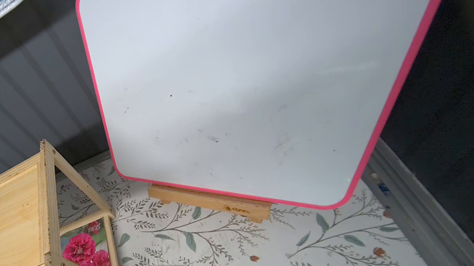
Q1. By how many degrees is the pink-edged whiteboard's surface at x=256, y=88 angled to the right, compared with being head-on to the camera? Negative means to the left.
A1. -7

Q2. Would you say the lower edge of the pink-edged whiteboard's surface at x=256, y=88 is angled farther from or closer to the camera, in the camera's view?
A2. Farther from the camera

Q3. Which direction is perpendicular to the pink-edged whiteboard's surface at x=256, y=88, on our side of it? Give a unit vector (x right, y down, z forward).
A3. (-0.17, 0.40, -0.90)

